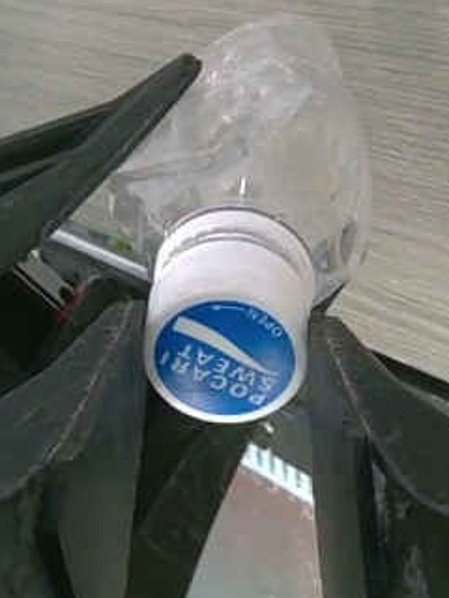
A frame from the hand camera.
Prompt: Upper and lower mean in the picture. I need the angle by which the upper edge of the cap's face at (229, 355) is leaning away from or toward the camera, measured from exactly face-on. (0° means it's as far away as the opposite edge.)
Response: toward by 35°

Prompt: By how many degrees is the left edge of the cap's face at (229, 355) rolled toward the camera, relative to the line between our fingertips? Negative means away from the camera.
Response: 3

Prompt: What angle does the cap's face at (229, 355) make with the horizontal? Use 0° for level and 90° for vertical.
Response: 44°

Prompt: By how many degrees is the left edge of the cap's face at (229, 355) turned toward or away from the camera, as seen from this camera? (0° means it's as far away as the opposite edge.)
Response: toward by 2°

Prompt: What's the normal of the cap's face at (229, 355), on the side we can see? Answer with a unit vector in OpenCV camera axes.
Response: x=0.02, y=0.52, z=-0.86

